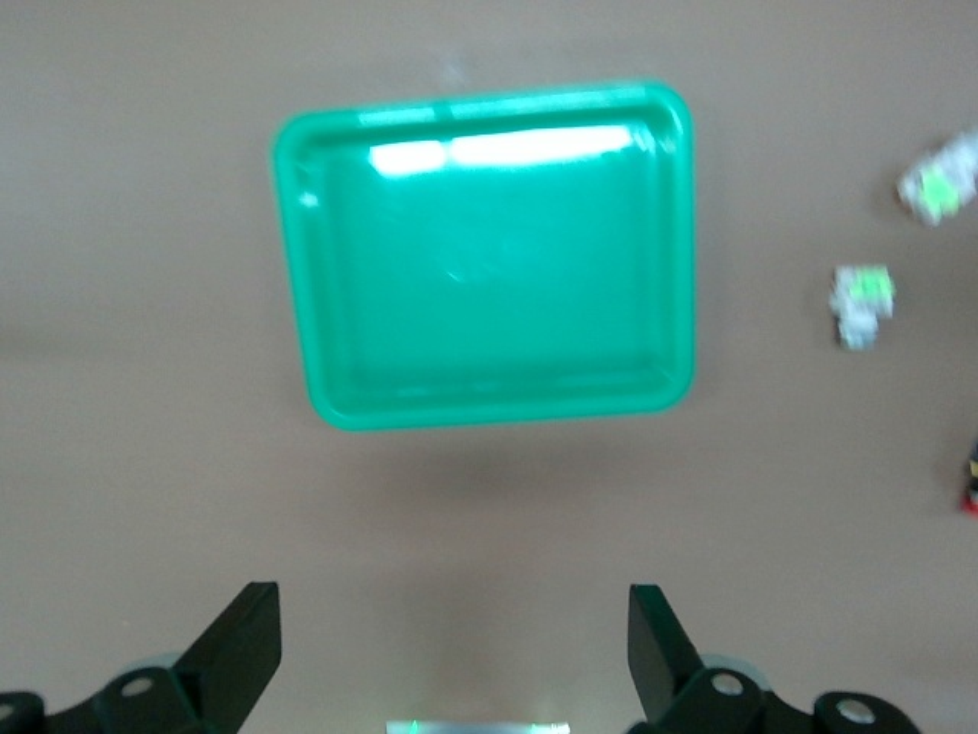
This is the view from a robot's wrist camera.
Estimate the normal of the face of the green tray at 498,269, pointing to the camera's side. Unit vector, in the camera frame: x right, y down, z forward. [-0.04, 0.27, -0.96]
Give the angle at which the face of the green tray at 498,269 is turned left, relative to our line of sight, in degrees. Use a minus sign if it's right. 1
